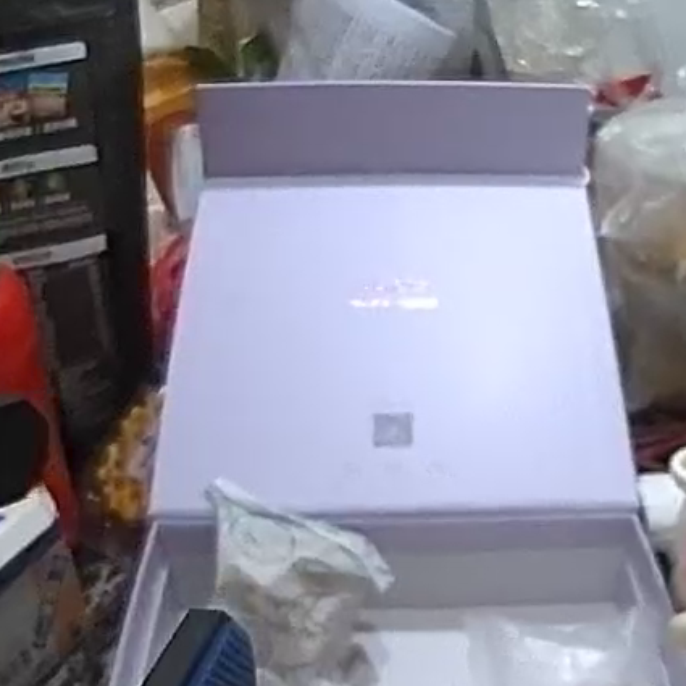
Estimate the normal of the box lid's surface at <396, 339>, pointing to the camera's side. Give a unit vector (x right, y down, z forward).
x=-0.05, y=-0.61, z=-0.79

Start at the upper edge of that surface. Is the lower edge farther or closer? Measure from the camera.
Closer.

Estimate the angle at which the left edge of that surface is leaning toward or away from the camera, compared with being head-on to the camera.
0 degrees.

